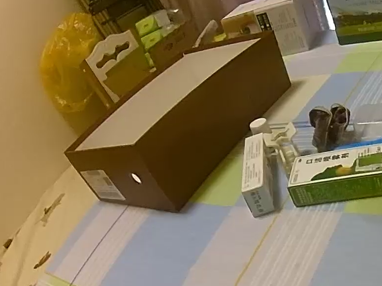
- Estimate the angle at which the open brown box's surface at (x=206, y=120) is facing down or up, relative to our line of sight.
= 2 degrees up
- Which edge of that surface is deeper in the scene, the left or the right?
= right
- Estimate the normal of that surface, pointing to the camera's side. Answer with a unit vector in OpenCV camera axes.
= x=0.66, y=0.00, z=-0.75
